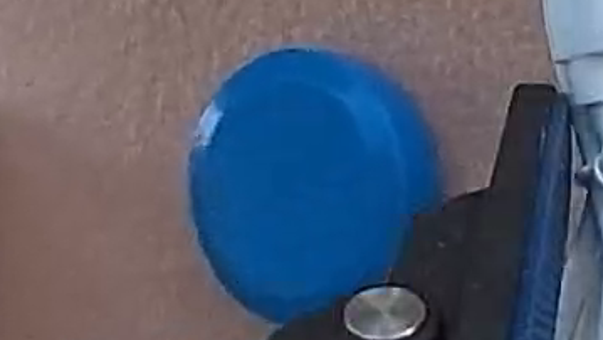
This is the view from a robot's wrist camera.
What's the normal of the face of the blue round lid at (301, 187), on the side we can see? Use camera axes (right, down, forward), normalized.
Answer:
x=-0.61, y=-0.03, z=-0.79
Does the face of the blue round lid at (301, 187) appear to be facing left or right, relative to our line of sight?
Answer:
Left
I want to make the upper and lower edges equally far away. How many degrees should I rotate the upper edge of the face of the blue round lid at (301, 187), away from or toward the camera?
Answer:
Turn it toward the camera by 1 deg
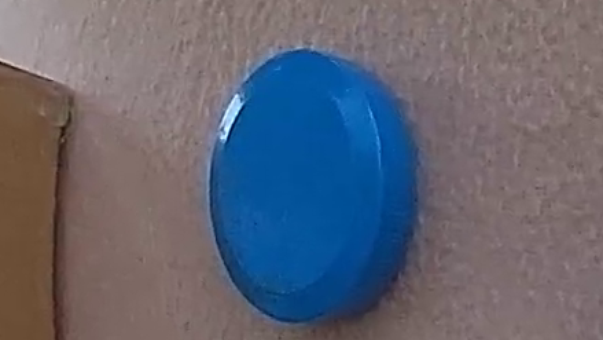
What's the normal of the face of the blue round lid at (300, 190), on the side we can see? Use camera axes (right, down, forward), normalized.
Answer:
x=-0.67, y=-0.09, z=-0.74
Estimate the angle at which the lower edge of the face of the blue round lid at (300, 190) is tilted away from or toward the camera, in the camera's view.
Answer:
Toward the camera by 5 deg
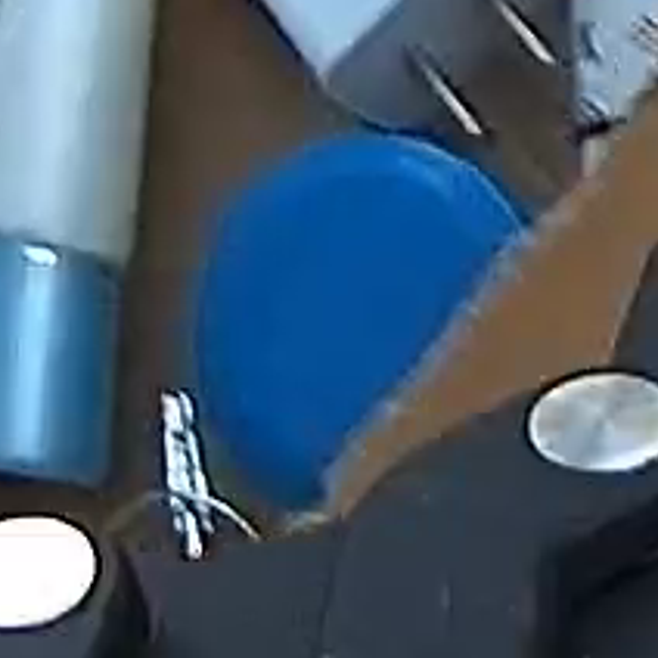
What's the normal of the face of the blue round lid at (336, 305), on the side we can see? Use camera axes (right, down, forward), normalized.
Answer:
x=-0.51, y=-0.15, z=-0.85
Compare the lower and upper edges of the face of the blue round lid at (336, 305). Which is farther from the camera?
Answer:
The upper edge
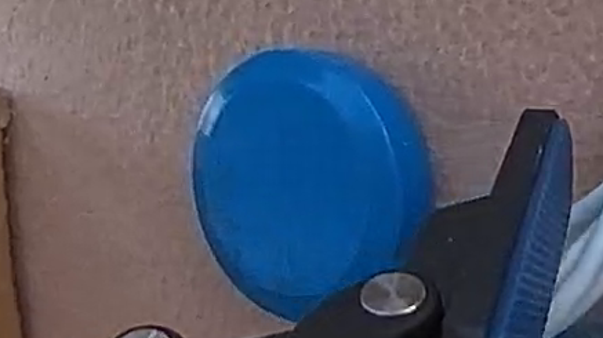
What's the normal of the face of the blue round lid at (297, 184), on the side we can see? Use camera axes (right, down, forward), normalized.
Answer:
x=-0.61, y=0.07, z=-0.79
